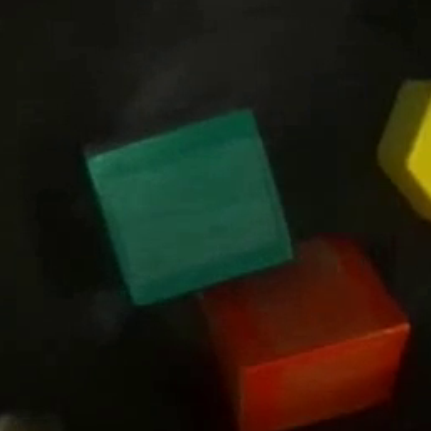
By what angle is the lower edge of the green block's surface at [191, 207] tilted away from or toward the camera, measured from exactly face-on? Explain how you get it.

Normal (right, down, forward): (0.11, 0.04, -0.99)
Result: 2 degrees away.

